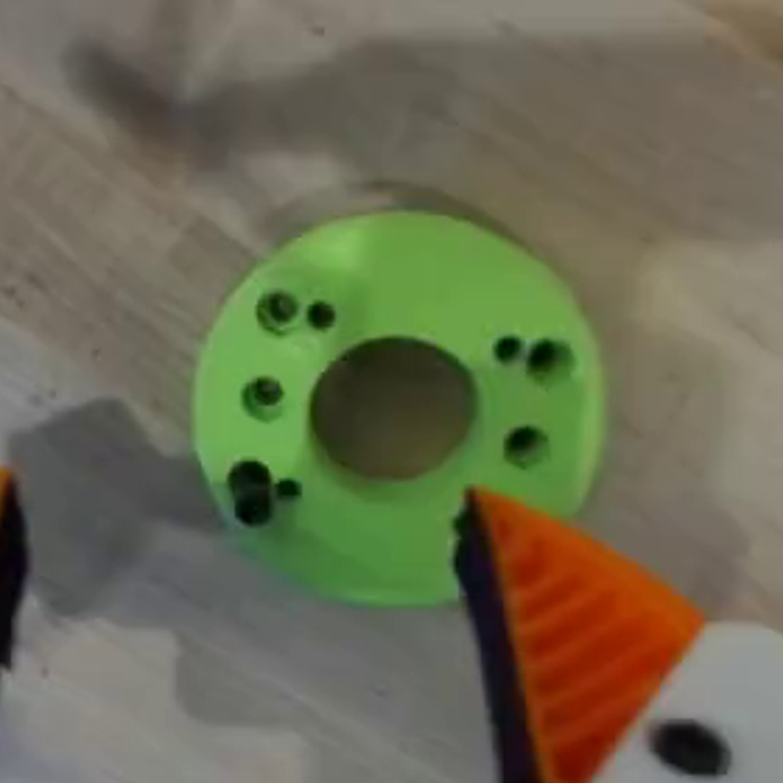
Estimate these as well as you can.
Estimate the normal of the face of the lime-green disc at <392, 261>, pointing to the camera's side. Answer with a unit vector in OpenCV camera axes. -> (0.02, 0.18, -0.98)
